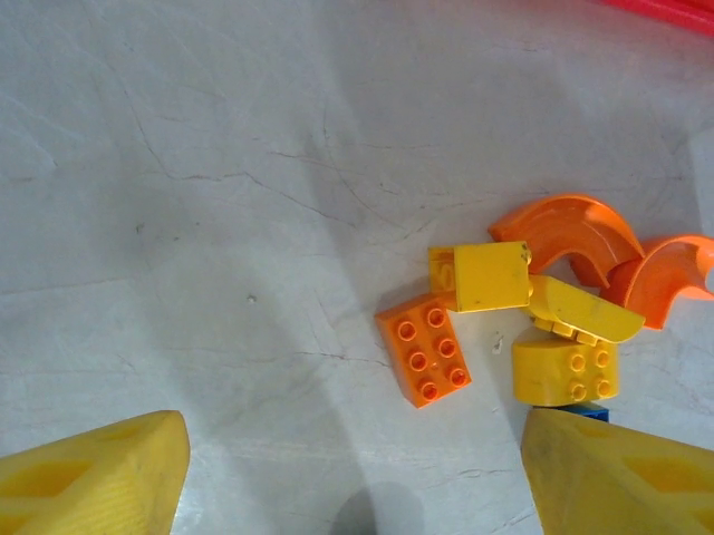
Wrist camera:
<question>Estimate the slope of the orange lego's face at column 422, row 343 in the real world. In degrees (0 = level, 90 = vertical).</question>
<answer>1°</answer>
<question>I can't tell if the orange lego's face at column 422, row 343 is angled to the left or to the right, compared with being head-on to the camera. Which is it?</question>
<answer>to the right</answer>
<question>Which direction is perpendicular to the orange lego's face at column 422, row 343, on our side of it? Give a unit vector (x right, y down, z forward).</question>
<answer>[0.23, 0.01, -0.97]</answer>
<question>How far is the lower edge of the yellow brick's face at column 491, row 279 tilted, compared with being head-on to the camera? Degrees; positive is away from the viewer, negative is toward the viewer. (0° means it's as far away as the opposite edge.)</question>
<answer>2</answer>
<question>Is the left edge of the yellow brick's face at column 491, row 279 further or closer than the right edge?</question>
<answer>closer</answer>
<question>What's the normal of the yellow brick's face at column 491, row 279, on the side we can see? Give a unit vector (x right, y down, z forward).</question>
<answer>[0.22, 0.00, -0.98]</answer>
